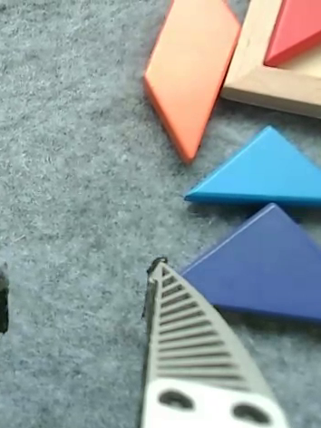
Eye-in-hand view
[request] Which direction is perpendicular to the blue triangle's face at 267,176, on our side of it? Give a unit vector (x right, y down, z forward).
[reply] (0.05, -0.20, -0.98)
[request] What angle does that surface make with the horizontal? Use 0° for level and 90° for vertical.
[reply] 1°.
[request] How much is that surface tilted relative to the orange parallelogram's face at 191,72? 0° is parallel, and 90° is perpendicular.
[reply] 2°.
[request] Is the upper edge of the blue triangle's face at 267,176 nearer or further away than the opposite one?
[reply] Further away.
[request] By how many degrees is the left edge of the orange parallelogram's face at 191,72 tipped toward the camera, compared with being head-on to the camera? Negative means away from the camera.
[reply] 8
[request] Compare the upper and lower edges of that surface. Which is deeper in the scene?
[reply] The upper edge.
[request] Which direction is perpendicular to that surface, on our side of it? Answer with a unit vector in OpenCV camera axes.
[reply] (0.08, -0.17, -0.98)
